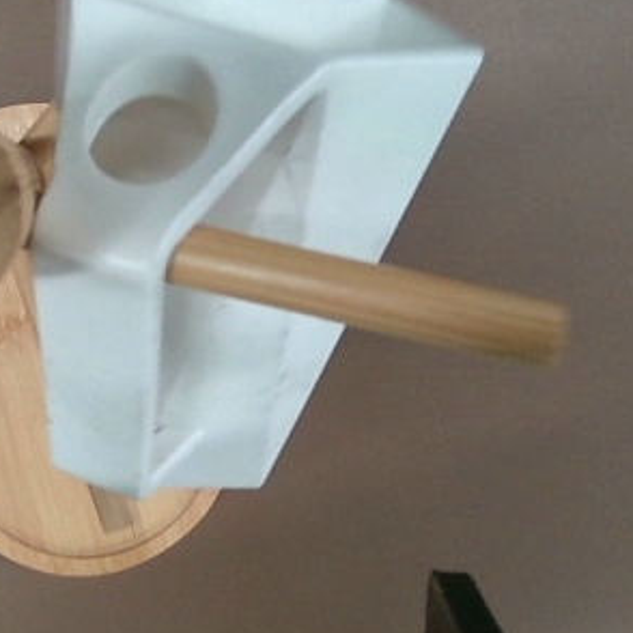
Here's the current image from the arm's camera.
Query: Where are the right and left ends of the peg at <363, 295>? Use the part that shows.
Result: <567, 341> and <171, 251>
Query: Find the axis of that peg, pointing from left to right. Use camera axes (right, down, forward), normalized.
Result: [0.97, 0.23, -0.08]
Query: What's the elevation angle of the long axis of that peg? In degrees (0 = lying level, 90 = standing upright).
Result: 23 deg.
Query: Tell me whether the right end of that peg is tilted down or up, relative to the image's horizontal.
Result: Down.
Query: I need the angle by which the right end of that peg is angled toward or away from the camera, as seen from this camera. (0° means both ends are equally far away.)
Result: 2 deg toward the camera.
